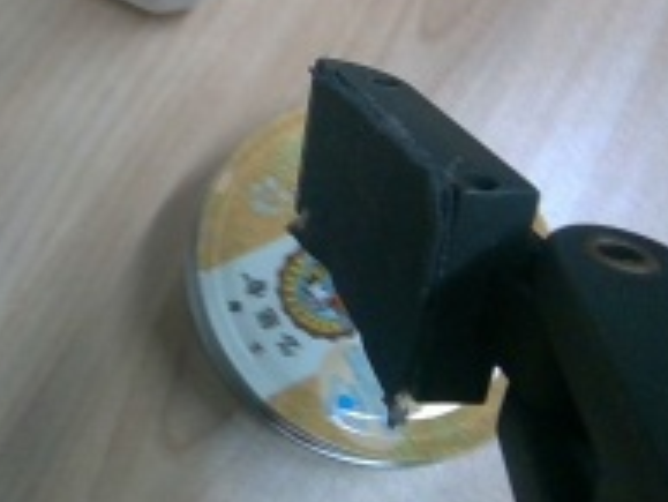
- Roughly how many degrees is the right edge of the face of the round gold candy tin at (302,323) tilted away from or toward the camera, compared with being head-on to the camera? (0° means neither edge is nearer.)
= 13° away.
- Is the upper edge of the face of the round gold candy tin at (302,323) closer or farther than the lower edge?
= Farther.
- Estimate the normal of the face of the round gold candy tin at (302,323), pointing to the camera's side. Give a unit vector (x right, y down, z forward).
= (0.26, -0.23, -0.94)
